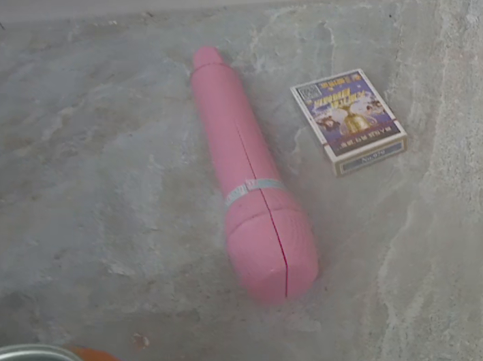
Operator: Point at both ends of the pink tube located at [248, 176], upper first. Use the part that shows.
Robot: [202, 47] and [292, 297]
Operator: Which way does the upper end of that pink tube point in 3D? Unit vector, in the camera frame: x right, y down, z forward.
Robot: (-0.21, -0.65, 0.73)
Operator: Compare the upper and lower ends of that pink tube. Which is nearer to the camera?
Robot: the lower end
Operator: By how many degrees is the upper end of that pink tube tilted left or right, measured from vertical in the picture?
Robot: 20 degrees left
